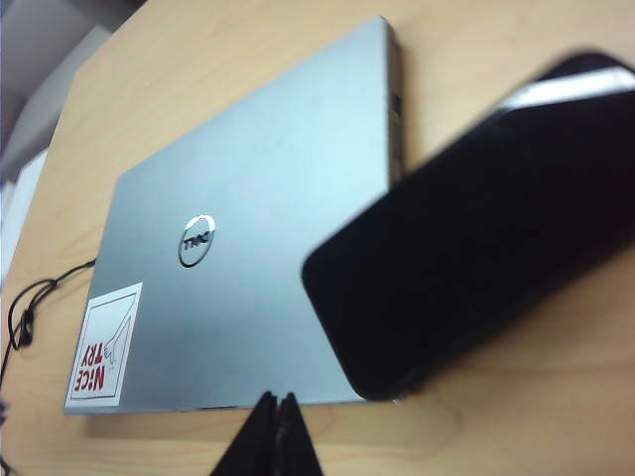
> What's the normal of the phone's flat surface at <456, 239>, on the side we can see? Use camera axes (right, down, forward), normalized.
[-0.51, -0.37, -0.77]
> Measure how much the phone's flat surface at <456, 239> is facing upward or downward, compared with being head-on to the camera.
up by 23 deg
